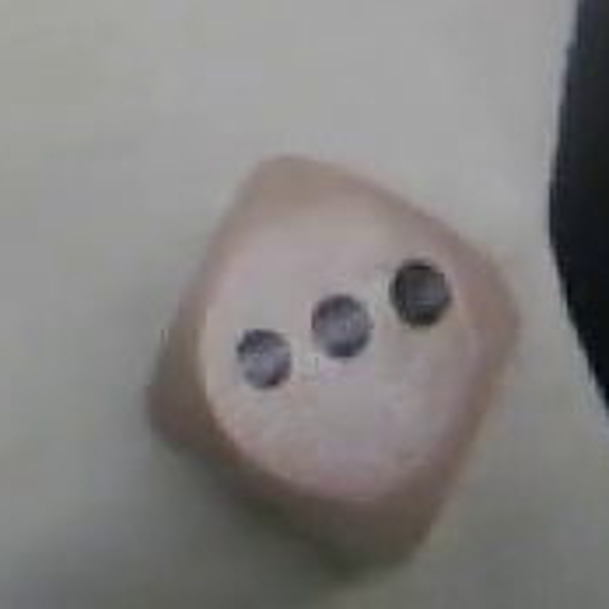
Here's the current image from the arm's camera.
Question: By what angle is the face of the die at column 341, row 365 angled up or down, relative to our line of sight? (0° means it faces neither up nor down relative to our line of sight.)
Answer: 11° up

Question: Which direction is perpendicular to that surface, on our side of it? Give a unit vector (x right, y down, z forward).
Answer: x=-0.01, y=-0.22, z=-0.98

